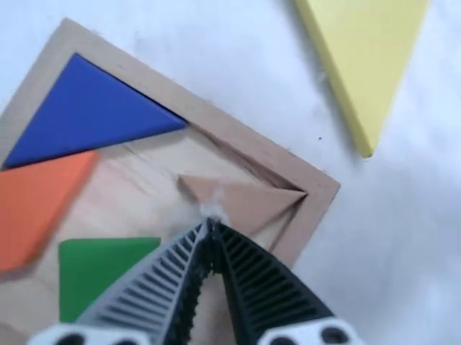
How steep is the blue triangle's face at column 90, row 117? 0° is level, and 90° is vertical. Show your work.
Normal (right, down, forward): x=-0.01, y=-0.03, z=-1.00
Up: x=0.02, y=-0.03, z=-1.00
Result: 2°
